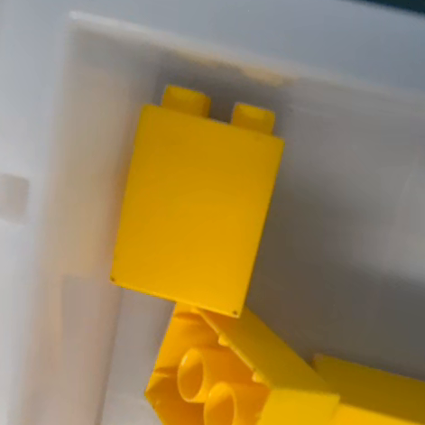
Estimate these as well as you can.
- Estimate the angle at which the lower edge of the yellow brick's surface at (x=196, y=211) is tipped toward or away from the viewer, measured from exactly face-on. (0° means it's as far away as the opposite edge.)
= away from the viewer by 5°
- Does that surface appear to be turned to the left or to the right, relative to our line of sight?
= to the left
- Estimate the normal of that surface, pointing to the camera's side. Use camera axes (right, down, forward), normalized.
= x=-0.12, y=0.08, z=-0.99
